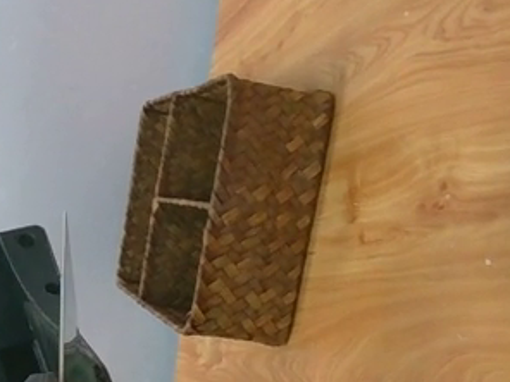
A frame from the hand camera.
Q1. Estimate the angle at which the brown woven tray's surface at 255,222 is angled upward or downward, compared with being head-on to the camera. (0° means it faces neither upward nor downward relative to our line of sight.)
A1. down by 5°

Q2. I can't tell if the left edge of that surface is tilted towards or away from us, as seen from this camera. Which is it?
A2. towards

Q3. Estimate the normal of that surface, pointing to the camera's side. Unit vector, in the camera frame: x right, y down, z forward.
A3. [0.39, 0.03, -0.92]

